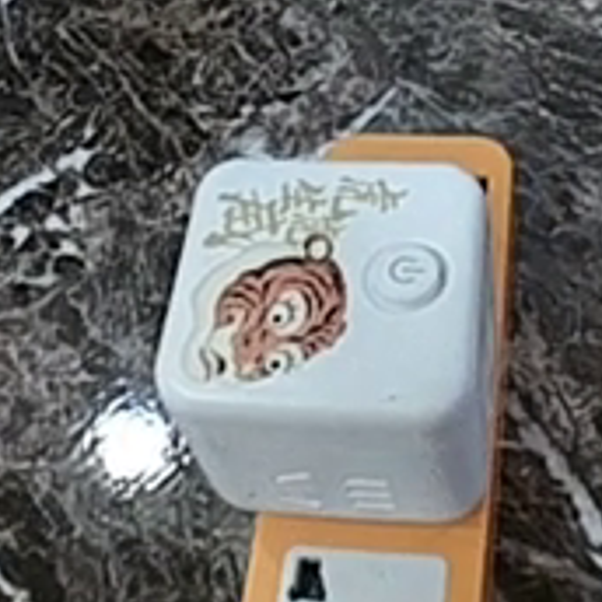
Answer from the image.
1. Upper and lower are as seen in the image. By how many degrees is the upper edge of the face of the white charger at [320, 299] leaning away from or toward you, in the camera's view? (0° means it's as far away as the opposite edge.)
29° away.
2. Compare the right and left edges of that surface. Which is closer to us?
Right.
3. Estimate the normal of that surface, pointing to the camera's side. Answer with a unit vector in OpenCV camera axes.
x=-0.15, y=-0.48, z=-0.86
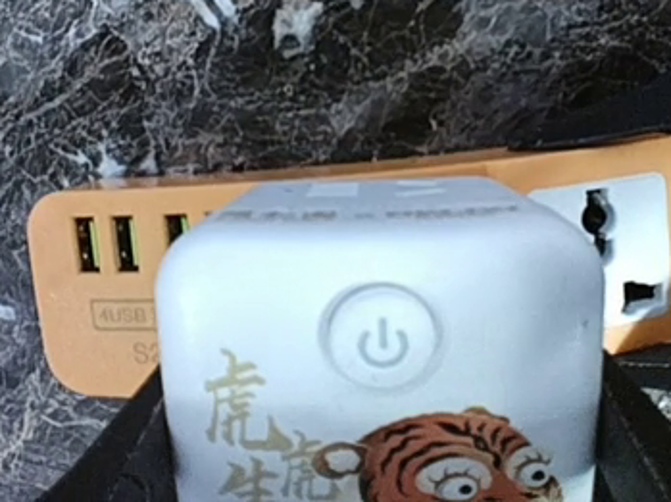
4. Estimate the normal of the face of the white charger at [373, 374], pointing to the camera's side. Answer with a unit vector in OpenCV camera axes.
x=-0.04, y=0.20, z=-0.98
